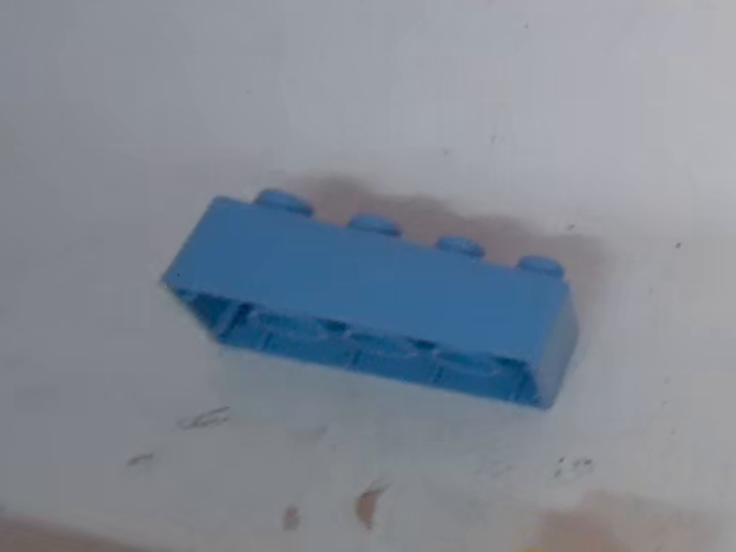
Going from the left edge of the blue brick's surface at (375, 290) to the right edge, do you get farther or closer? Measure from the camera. closer
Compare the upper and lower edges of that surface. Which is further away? the upper edge
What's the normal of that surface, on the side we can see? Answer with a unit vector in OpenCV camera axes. x=-0.19, y=-0.40, z=-0.90
